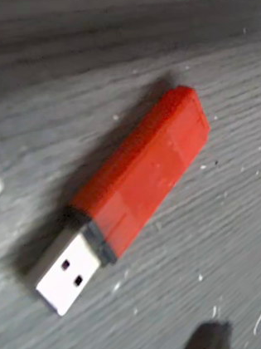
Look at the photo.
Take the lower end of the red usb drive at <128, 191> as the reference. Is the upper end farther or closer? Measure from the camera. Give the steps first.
Ends: upper <201, 96>; lower <42, 302>
Axis, lower to upper (right, down, forward): x=0.60, y=-0.74, z=0.29
Result: farther

